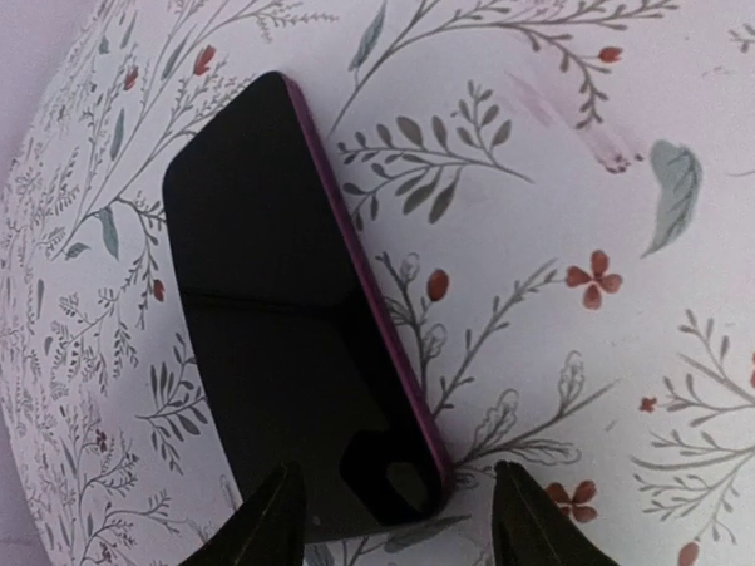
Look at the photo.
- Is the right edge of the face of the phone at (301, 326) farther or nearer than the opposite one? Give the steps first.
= Normal (right, down, forward): x=-0.48, y=-0.04, z=-0.88
Result: nearer
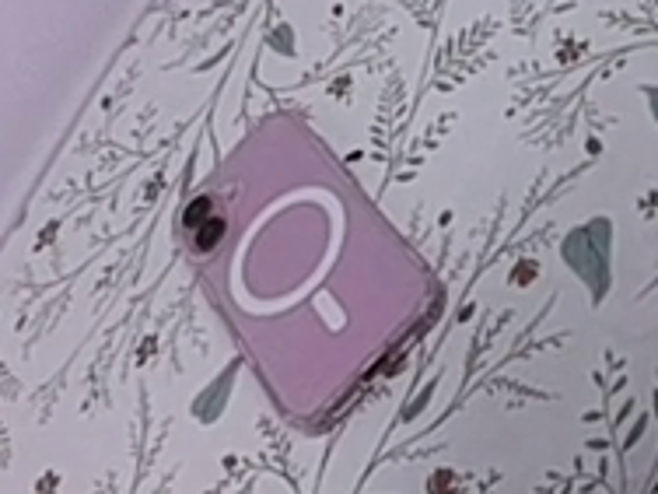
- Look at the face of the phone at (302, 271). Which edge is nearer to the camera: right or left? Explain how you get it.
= Normal (right, down, forward): x=-0.57, y=-0.50, z=-0.65
Result: the right edge
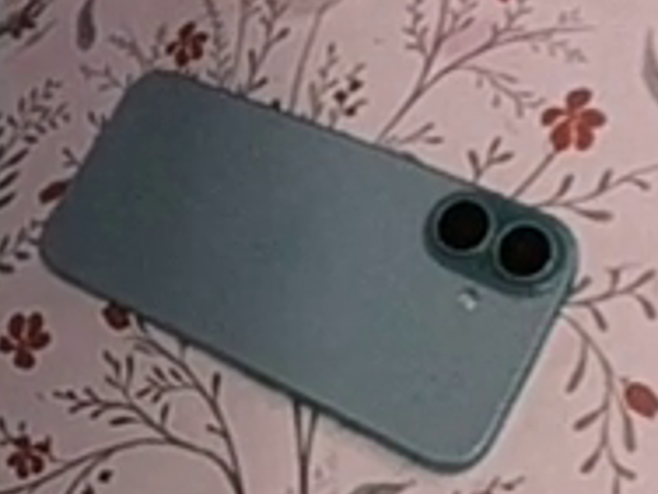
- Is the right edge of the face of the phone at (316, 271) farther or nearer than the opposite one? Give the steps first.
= Normal (right, down, forward): x=-0.24, y=-0.38, z=-0.89
Result: nearer
